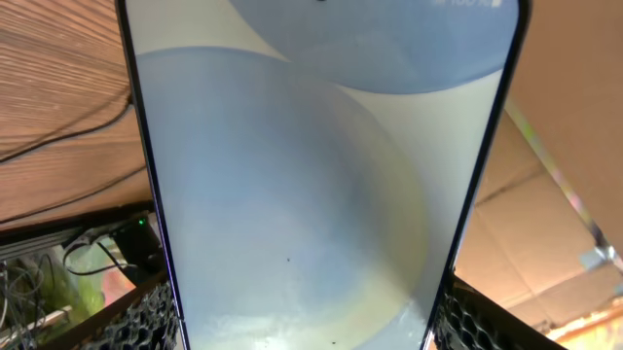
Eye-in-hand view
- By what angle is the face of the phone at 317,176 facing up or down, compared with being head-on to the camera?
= 22° down
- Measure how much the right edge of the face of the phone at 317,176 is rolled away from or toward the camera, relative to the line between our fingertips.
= 1° toward
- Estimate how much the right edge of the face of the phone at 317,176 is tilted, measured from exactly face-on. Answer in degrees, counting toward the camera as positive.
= 0
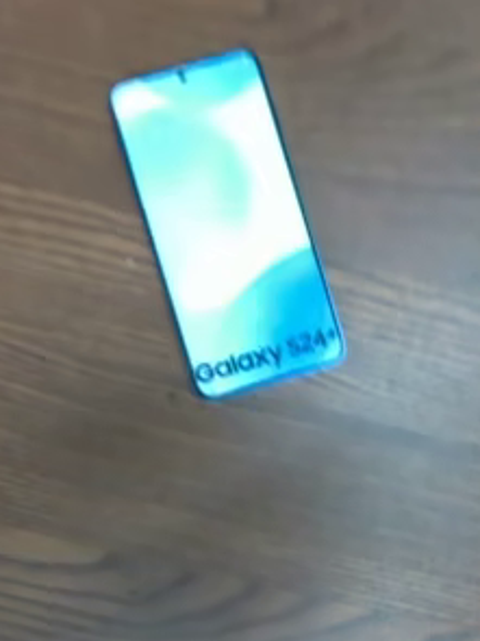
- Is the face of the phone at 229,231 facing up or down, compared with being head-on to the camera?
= up
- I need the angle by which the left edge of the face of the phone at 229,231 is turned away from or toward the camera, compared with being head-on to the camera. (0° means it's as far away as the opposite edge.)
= 5° away
